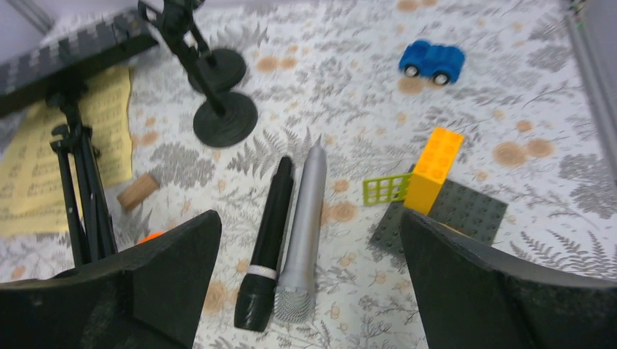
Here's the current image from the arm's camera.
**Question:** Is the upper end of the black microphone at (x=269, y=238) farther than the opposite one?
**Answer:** yes

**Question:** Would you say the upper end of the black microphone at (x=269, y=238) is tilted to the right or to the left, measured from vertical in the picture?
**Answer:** right

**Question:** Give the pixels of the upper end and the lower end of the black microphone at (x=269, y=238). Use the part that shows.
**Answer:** (x=287, y=156) and (x=249, y=330)

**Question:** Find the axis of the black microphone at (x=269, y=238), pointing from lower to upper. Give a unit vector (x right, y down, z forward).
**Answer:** x=0.14, y=-0.85, z=0.51

